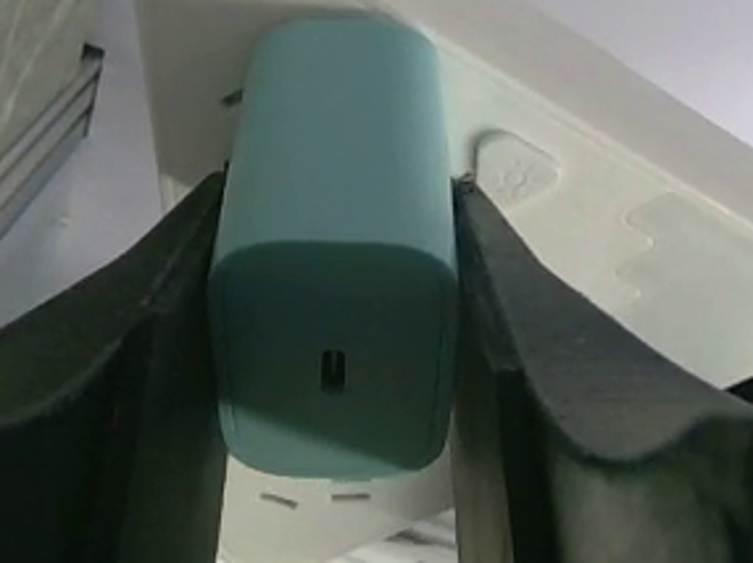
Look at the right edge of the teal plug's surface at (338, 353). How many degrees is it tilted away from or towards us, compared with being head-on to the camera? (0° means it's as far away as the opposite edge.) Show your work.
Normal (right, down, forward): x=-0.02, y=0.67, z=-0.74
Result: 4° towards
